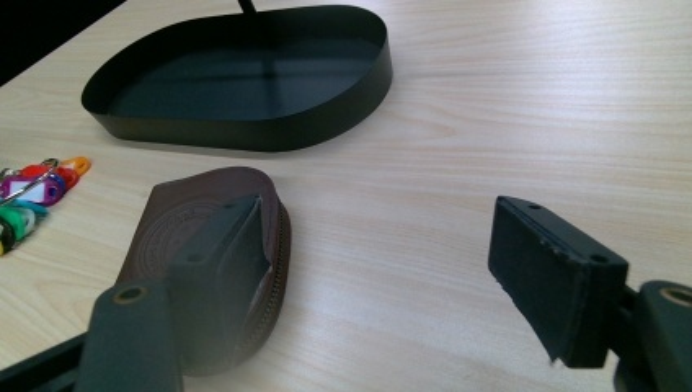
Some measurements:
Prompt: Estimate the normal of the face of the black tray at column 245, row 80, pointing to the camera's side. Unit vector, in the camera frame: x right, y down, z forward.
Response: x=-0.24, y=-0.61, z=-0.76

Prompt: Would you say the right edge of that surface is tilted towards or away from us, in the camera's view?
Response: towards us

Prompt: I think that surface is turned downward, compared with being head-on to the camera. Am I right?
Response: no

